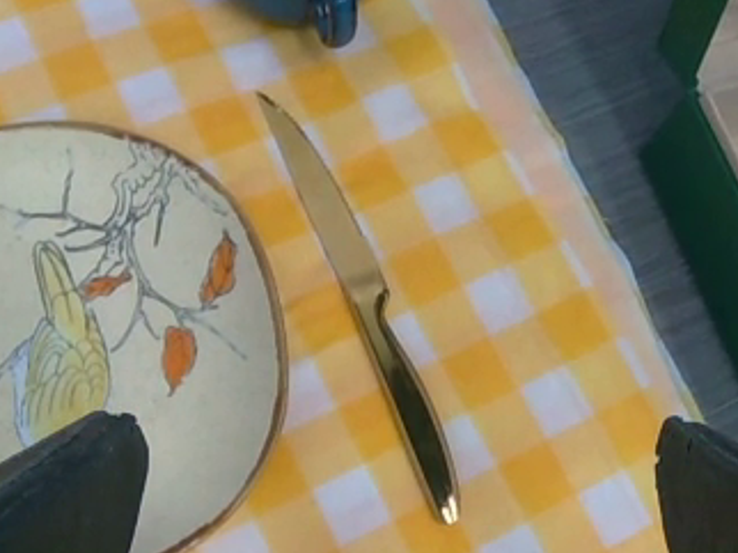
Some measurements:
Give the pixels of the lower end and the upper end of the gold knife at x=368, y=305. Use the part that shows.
x=460, y=519 and x=274, y=87
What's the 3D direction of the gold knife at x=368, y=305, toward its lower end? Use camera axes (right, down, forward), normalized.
(0.38, 0.87, -0.32)
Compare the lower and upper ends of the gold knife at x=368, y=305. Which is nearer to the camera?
Lower.
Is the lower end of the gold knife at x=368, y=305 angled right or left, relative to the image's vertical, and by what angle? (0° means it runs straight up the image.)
23 degrees right.
